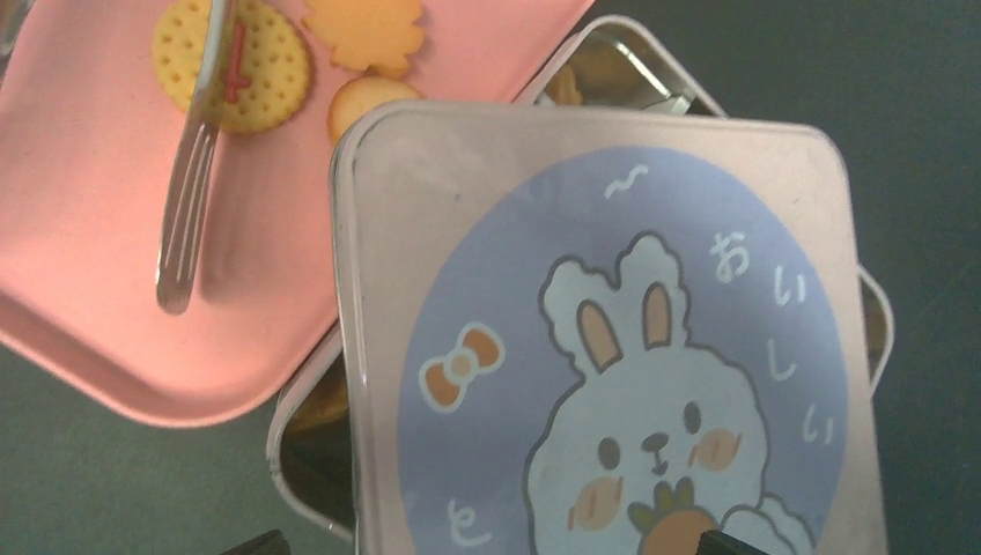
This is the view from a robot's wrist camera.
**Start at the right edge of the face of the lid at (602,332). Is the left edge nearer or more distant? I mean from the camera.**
Nearer

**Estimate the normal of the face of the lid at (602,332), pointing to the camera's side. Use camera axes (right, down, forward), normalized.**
x=0.37, y=-0.04, z=-0.93

